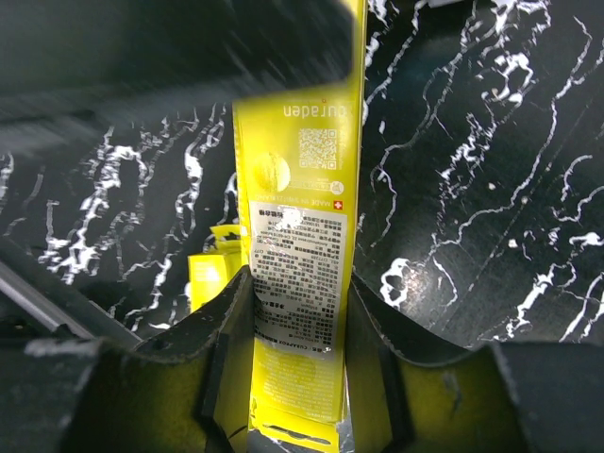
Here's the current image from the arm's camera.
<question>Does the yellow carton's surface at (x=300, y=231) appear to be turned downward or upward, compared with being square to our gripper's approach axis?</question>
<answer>up</answer>
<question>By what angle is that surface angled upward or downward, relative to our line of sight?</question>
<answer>down by 17°</answer>
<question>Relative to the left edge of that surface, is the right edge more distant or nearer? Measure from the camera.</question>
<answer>nearer</answer>
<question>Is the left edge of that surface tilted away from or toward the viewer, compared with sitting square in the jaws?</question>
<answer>away</answer>
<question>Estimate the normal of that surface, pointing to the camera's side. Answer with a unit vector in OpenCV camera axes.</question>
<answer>x=-0.31, y=0.27, z=-0.91</answer>
